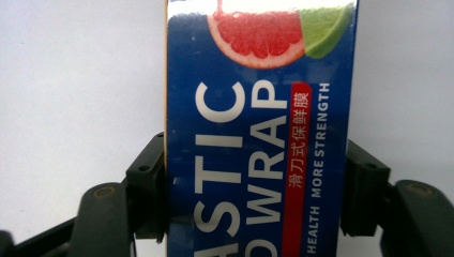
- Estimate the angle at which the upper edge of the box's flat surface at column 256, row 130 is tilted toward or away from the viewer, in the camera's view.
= 7 deg toward the viewer
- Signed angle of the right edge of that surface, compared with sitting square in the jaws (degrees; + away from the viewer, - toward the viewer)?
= -8
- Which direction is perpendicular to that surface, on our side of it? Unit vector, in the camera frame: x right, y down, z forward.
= (-0.14, 0.11, -0.98)
